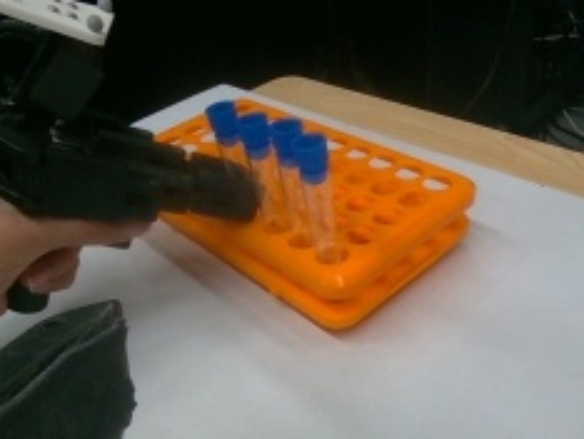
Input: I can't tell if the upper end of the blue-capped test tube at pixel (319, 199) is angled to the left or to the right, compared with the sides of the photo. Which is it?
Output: to the left
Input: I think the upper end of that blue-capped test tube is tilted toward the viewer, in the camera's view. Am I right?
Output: yes
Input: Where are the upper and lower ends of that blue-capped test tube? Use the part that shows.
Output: (309, 133) and (328, 263)
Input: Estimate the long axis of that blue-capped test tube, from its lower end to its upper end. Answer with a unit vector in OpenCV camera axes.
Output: [-0.15, -0.78, -0.61]
